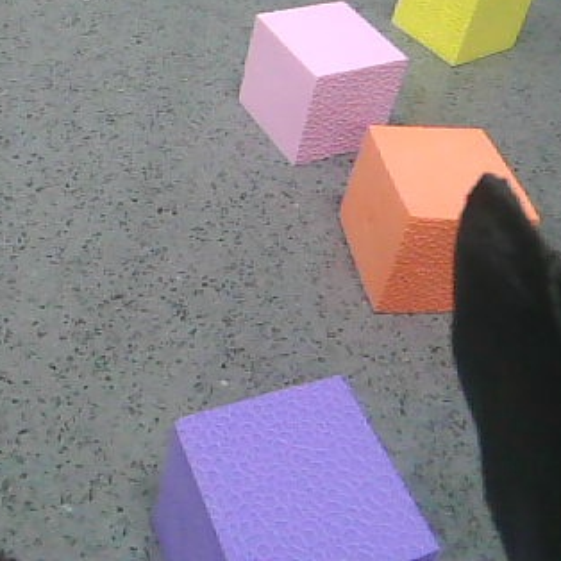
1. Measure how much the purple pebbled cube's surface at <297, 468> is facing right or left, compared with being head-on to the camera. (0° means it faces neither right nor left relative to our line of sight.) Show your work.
Normal (right, down, forward): [0.19, -0.66, -0.72]
Result: right by 14°
